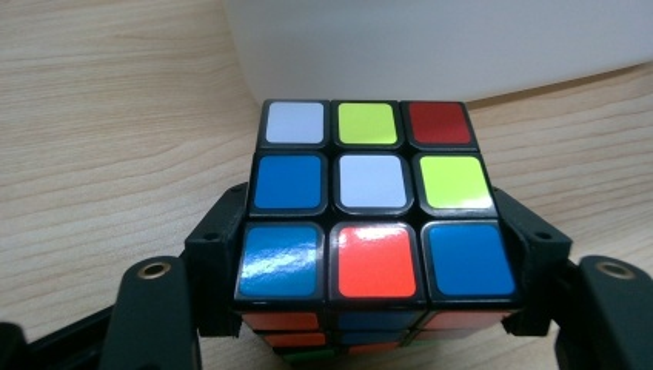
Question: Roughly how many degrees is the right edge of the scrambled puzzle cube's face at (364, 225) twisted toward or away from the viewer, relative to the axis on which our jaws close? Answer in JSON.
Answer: {"direction": "none", "degrees": 0}

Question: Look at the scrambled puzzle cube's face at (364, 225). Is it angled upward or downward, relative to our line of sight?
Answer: Up.

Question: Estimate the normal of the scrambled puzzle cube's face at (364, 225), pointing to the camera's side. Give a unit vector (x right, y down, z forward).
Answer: [0.00, -0.57, -0.82]

